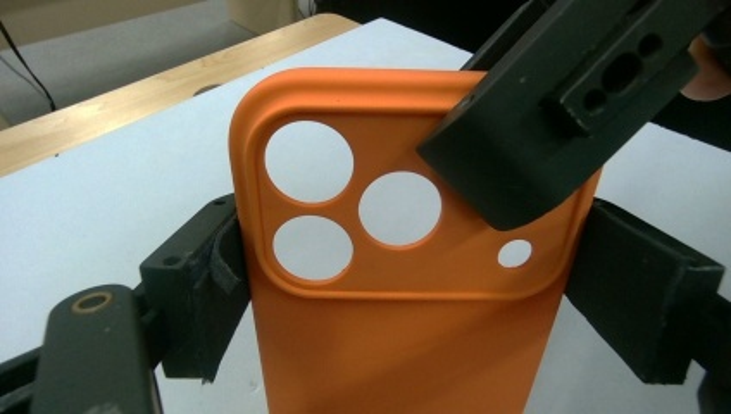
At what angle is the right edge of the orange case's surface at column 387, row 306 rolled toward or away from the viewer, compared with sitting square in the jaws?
0 degrees

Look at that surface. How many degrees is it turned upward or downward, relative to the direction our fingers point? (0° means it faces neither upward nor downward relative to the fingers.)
7 degrees downward

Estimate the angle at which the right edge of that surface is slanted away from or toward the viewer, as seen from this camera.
4 degrees away from the viewer

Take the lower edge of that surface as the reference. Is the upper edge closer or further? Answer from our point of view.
closer

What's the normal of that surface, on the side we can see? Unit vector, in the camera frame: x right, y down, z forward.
x=0.00, y=0.41, z=-0.91

